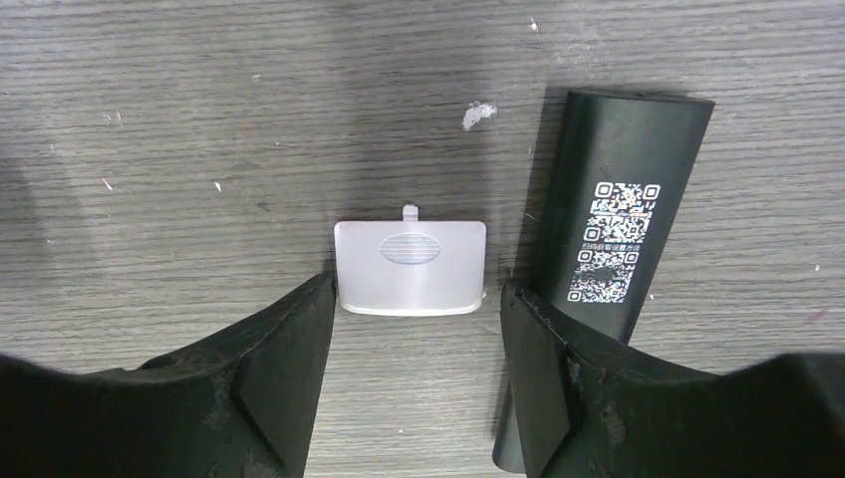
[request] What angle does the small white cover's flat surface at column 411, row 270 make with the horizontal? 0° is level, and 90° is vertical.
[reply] 10°
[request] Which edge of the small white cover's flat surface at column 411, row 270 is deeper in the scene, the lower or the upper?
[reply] The lower edge
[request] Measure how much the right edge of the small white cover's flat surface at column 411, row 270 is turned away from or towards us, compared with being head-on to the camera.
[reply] Towards us by 4°
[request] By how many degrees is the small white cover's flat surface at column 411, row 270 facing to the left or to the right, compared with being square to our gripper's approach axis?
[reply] To the left by 2°
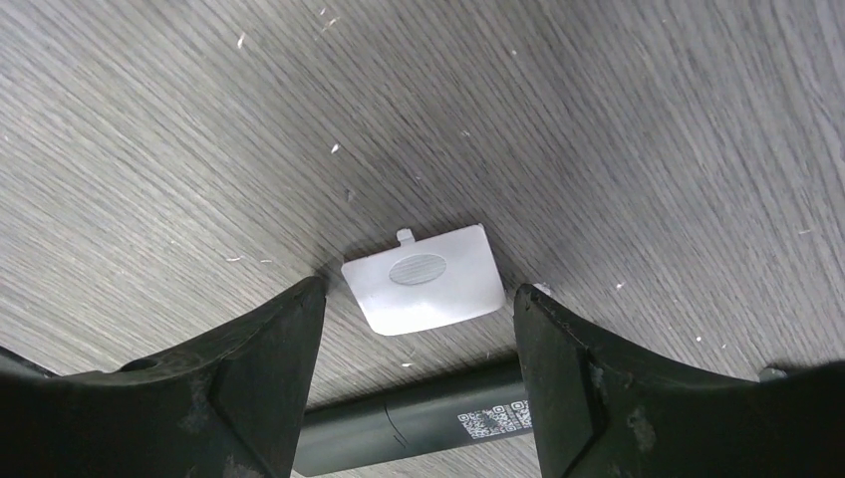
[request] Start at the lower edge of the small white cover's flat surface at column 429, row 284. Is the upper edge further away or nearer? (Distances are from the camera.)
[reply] Nearer
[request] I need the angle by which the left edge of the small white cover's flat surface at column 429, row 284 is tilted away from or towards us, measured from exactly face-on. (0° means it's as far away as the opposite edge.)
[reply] Away from us by 3°
